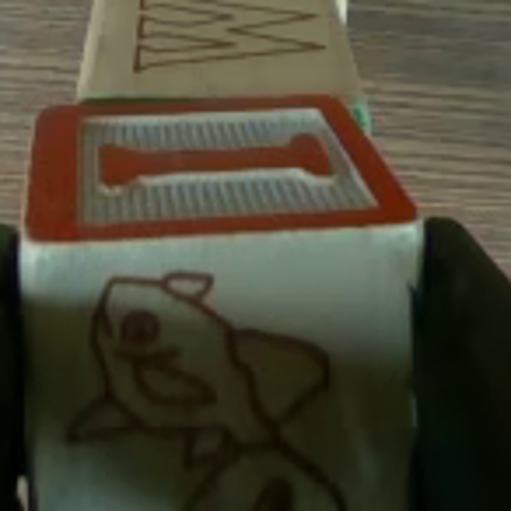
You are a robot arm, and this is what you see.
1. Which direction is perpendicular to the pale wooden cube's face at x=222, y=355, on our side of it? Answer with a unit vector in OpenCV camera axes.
(0.12, 0.35, -0.93)
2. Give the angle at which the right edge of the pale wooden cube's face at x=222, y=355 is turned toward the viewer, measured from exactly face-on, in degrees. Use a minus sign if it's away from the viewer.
-6
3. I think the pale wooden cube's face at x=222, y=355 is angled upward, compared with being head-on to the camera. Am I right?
No
